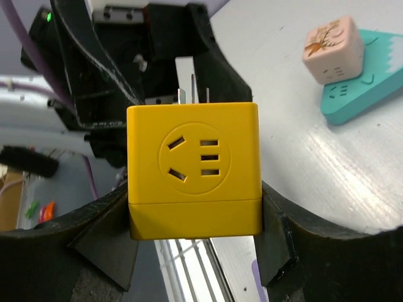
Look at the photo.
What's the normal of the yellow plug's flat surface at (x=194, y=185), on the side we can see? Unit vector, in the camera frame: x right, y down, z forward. x=0.02, y=-0.02, z=-1.00
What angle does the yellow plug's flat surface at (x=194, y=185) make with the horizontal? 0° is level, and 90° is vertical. 43°
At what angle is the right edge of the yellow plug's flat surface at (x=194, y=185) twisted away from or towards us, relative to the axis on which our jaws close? 3° away
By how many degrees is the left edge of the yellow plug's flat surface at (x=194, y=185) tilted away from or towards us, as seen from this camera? 0°
